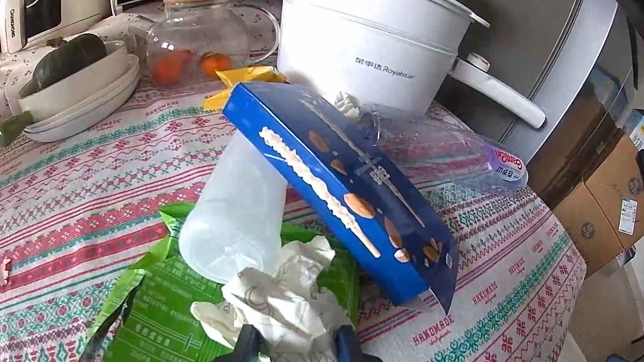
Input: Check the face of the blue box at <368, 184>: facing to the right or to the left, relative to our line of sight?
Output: right
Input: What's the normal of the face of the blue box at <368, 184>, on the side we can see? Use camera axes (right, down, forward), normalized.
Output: [0.57, -0.63, -0.53]
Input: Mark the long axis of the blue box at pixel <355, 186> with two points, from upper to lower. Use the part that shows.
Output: <240, 82> and <456, 305>
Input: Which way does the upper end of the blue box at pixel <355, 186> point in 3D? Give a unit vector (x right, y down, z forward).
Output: [-0.70, -0.71, 0.09]
